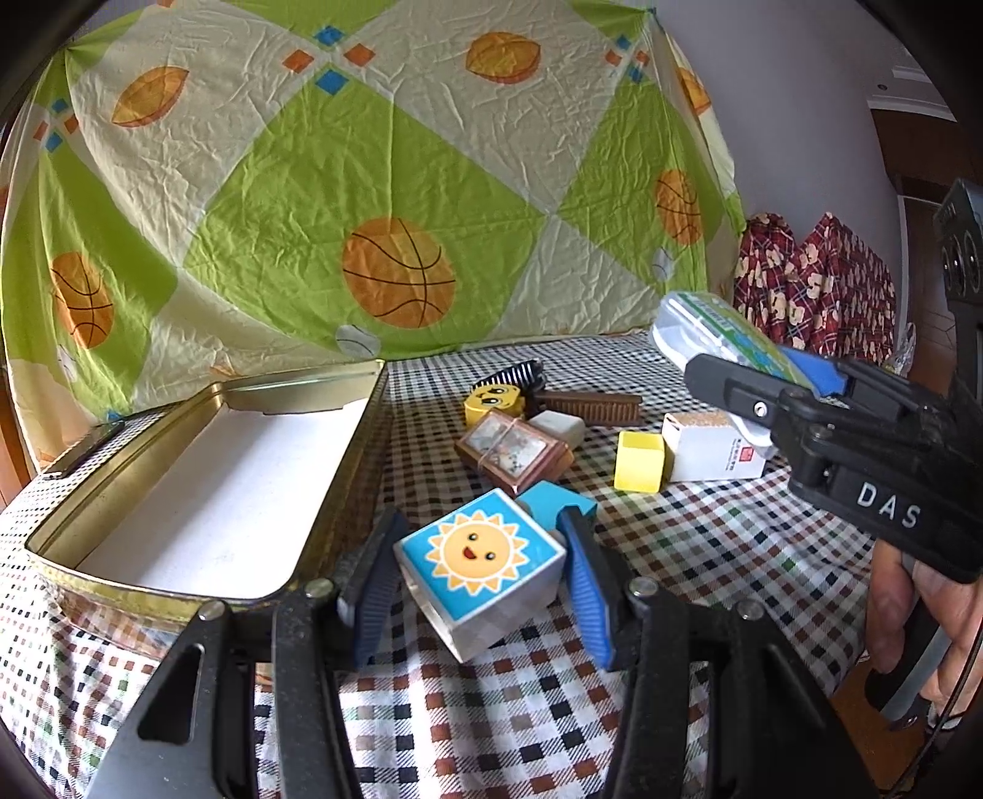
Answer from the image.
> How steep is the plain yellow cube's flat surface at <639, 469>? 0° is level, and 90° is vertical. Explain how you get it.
Normal (right, down, forward): (-0.32, 0.28, -0.91)
Up: (-0.02, -0.94, -0.34)
Result: 87°
